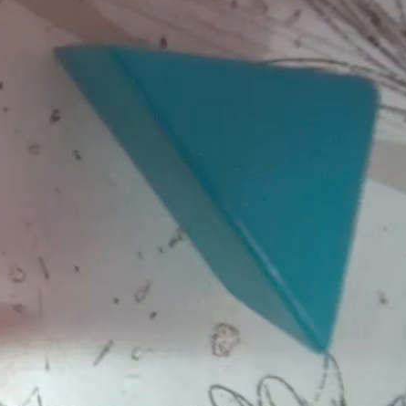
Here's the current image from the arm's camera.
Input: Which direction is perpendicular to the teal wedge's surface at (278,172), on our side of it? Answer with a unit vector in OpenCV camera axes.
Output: [0.41, 0.20, -0.89]
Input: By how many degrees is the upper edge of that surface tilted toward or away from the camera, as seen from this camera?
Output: toward the camera by 11°
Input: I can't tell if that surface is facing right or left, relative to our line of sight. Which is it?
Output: right
